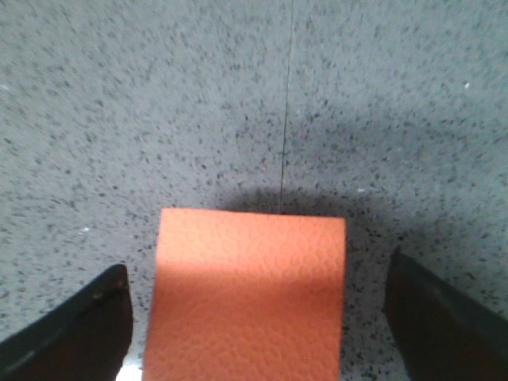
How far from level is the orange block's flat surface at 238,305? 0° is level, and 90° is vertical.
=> 4 deg.
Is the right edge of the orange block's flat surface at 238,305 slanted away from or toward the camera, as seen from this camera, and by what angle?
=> Toward the camera by 2 deg.
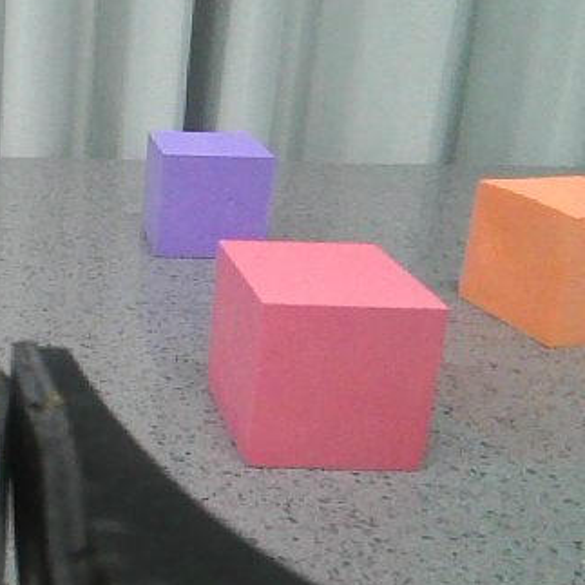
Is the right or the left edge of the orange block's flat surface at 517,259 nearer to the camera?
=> The right edge.
